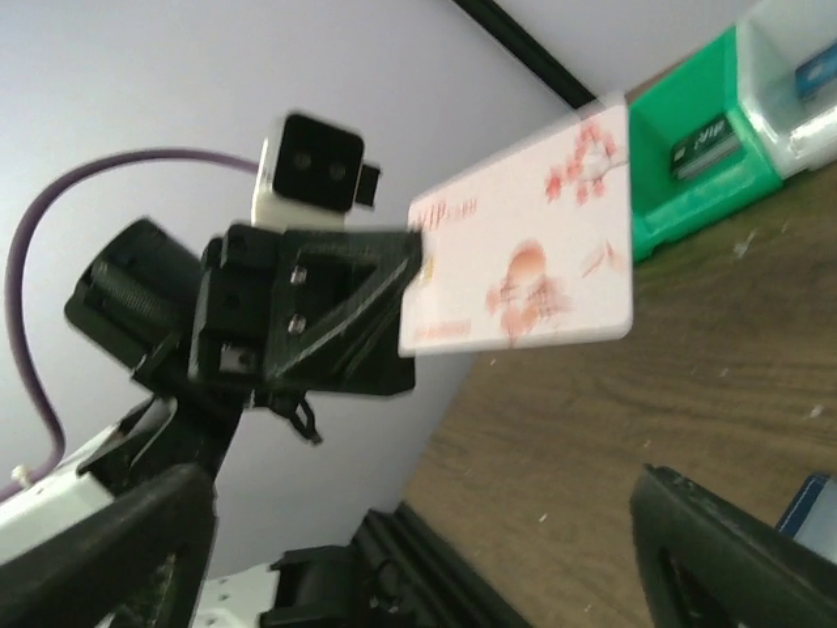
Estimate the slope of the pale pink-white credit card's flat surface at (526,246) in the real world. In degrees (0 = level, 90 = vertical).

26 degrees.

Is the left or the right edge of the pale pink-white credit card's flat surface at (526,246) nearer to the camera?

Right.

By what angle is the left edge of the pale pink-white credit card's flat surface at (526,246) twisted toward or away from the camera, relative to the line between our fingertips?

53 degrees away.

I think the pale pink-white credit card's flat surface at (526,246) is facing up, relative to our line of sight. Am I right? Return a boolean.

True

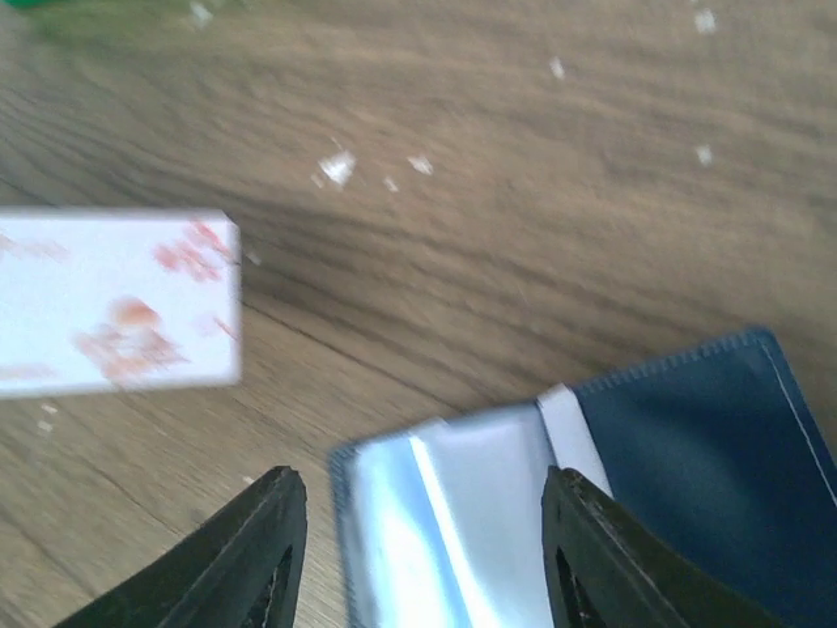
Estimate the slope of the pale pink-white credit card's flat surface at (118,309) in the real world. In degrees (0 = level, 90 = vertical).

31 degrees.

